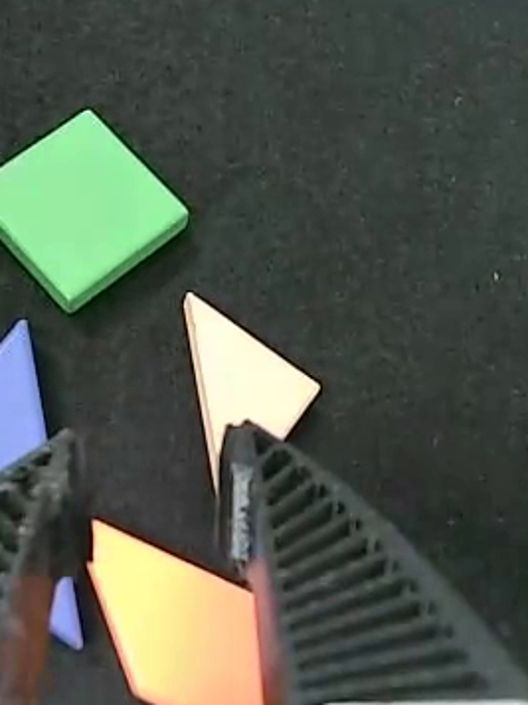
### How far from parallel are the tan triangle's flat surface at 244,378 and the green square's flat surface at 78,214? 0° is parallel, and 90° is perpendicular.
2 deg

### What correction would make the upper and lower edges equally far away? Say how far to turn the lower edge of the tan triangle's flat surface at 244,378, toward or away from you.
turn it 18 deg away from me

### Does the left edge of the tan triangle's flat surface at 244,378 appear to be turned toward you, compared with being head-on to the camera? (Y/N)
Y

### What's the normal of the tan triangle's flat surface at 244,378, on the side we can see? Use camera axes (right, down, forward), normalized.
[0.19, -0.32, -0.93]

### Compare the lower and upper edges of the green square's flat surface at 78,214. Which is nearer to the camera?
lower

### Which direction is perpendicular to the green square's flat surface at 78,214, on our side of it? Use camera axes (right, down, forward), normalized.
[0.19, -0.36, -0.91]

